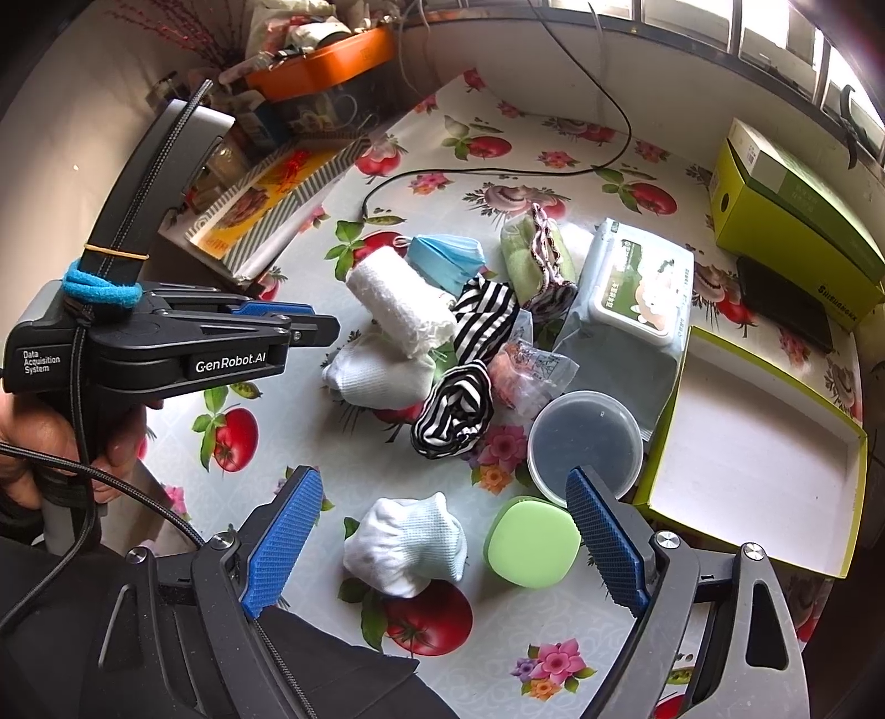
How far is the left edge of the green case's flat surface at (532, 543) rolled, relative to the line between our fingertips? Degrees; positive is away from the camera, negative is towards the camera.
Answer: 12
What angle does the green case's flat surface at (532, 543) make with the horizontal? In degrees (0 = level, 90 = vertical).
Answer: 1°
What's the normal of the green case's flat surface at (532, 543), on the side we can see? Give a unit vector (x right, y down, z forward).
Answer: [-0.19, -0.44, -0.88]
